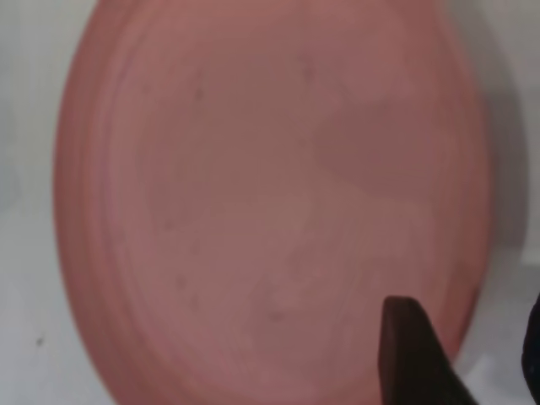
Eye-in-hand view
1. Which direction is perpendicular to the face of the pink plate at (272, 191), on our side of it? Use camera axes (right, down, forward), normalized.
x=-0.61, y=0.05, z=-0.79
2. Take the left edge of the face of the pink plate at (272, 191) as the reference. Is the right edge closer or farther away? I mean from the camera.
closer
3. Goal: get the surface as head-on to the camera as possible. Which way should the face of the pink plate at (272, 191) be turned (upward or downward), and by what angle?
turn it 2 degrees up
